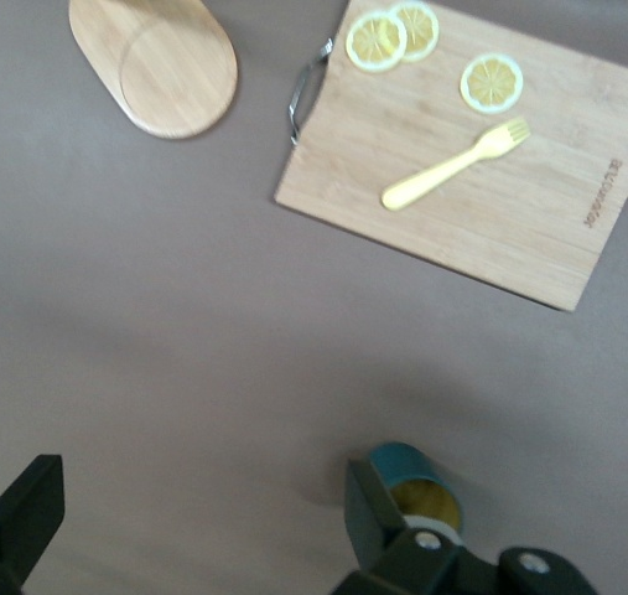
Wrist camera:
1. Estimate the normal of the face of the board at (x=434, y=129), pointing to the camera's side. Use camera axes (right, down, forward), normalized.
(0.06, 0.07, -1.00)
